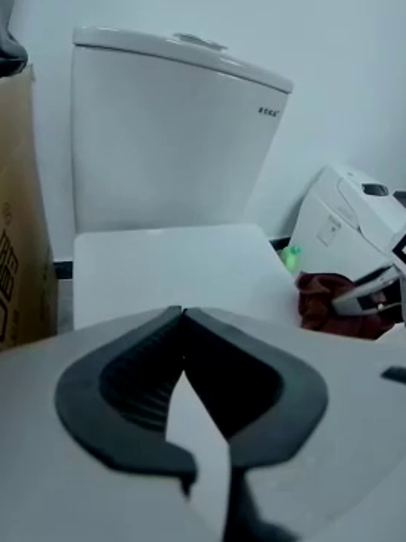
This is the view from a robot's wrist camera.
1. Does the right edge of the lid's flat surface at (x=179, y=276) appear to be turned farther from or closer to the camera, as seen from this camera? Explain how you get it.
Normal (right, down, forward): (0.32, -0.51, -0.80)
Result: Farther from the camera.
